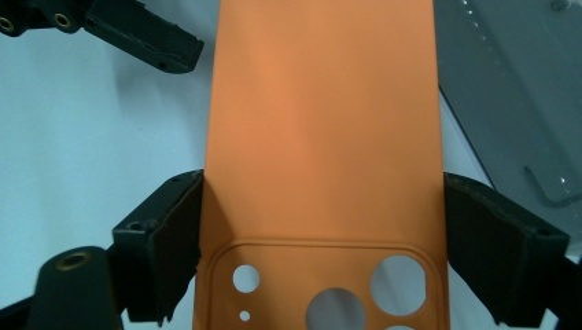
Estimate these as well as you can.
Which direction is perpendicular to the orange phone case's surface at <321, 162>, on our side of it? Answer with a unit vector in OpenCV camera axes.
(-0.01, -0.20, -0.98)

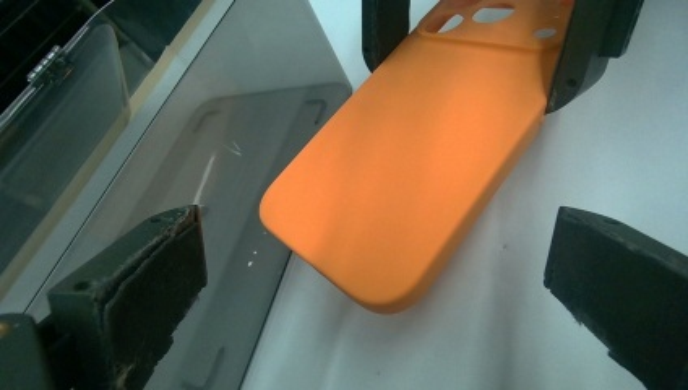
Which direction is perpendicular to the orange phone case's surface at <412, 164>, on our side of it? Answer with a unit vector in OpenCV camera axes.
(-0.40, -0.52, -0.75)

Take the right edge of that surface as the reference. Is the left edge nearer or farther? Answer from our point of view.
Farther

